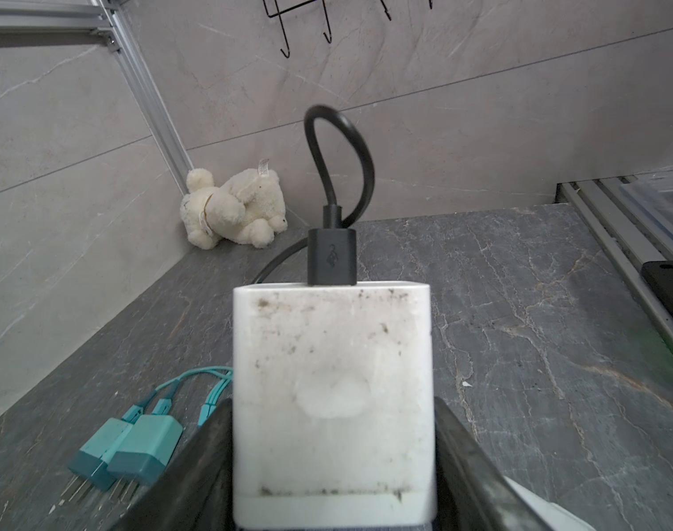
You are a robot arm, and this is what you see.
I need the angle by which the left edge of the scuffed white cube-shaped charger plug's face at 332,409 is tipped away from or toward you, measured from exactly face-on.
1° toward
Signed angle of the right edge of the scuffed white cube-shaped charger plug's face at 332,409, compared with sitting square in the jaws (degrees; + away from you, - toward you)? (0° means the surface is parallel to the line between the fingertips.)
0
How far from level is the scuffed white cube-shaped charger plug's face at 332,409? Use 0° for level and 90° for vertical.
58°
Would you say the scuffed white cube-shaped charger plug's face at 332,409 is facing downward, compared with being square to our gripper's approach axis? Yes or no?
no
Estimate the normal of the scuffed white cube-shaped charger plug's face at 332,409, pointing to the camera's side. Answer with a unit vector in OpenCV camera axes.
[0.02, -0.01, -1.00]
